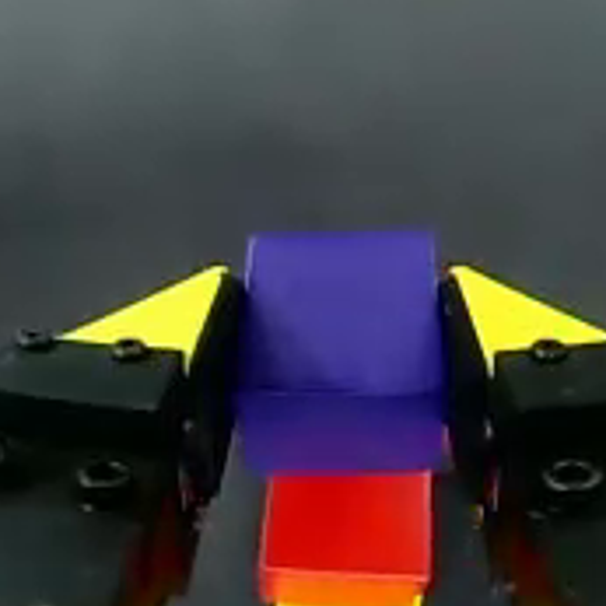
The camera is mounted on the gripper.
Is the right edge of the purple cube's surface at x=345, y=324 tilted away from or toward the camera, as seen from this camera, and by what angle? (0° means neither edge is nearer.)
2 degrees toward
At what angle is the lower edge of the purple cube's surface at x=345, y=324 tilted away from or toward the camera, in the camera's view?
30 degrees toward
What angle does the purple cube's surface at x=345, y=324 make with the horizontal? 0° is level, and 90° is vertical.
6 degrees
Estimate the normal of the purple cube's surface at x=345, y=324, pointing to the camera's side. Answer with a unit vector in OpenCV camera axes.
x=-0.07, y=-0.53, z=-0.85
